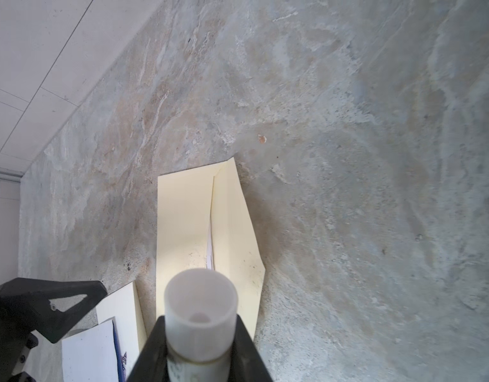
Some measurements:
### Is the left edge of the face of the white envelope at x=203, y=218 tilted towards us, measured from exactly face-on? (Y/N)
N

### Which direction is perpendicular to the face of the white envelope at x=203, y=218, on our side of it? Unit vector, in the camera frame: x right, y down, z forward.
x=-0.37, y=-0.17, z=-0.91

